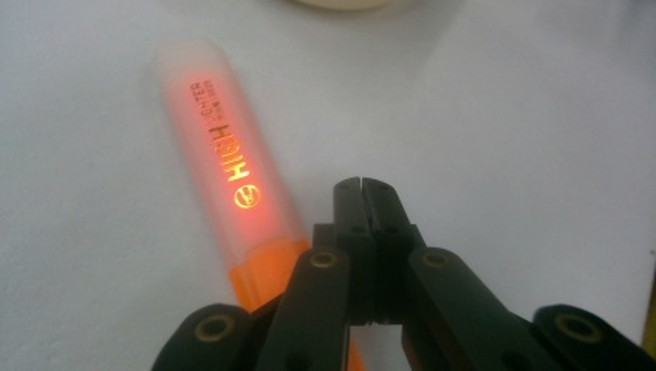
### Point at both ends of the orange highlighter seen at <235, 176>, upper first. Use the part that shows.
<180, 44> and <286, 295>

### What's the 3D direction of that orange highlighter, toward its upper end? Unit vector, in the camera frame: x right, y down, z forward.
x=-0.44, y=-0.86, z=0.28

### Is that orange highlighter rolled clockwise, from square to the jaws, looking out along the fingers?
No.

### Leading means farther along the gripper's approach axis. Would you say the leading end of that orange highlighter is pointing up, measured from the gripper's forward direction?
Yes.

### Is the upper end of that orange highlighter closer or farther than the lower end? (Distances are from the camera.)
Farther.

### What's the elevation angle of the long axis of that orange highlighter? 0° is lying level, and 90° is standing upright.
0 degrees.

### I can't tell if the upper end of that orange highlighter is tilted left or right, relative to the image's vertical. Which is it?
Left.

